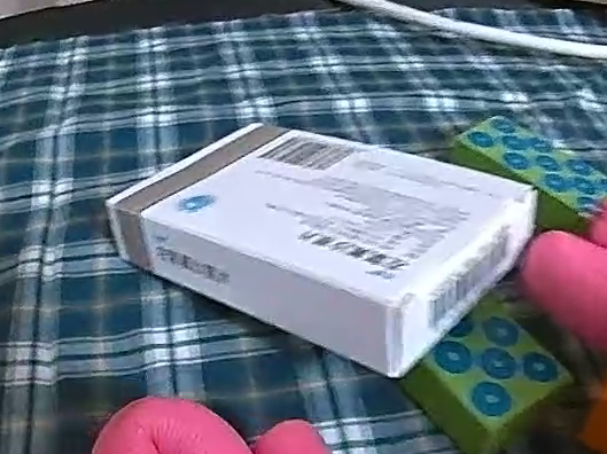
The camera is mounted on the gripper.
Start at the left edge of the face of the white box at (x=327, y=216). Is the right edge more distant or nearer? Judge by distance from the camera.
Nearer.
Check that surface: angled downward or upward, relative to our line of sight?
Upward.
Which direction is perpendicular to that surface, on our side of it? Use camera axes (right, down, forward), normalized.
x=-0.13, y=-0.87, z=-0.47
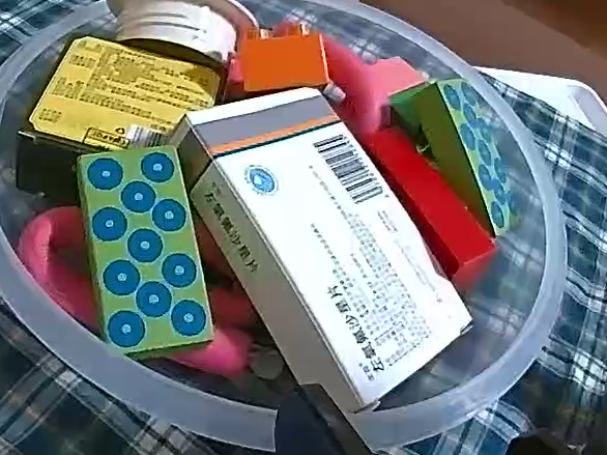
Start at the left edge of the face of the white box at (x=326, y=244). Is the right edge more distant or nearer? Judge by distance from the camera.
More distant.
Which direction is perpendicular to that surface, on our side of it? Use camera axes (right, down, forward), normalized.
x=0.52, y=-0.51, z=-0.69
